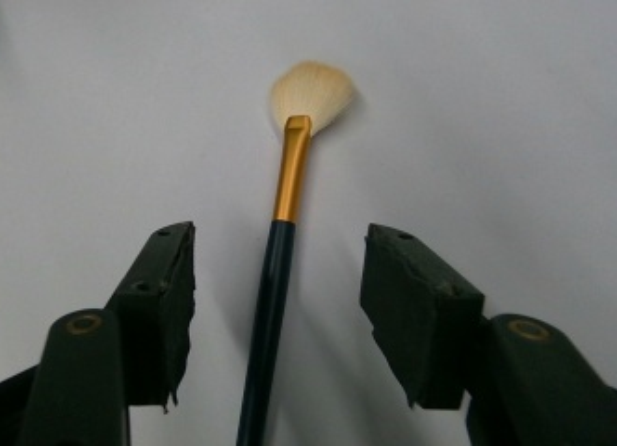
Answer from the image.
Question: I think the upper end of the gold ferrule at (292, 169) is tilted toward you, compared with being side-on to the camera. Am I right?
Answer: nope

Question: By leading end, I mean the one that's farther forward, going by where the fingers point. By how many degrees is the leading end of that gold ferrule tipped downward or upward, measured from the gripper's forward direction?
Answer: 59 deg up

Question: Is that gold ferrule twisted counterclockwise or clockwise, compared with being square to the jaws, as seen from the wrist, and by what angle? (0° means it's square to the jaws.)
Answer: 11 deg CW

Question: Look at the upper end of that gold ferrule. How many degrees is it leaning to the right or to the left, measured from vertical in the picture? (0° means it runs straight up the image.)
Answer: 9 deg right

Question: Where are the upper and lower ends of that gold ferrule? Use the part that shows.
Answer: (300, 115) and (284, 221)

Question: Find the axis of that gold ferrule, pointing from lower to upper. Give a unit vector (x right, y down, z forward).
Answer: (0.13, -0.96, 0.27)

